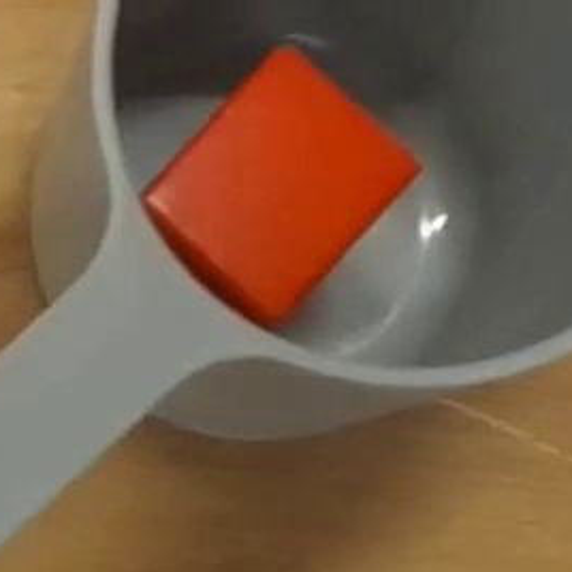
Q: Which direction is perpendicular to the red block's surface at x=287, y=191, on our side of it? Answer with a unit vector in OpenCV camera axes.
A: x=0.37, y=-0.27, z=-0.89
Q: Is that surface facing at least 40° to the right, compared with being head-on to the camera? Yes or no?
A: no
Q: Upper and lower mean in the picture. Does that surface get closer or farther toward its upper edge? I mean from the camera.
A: farther
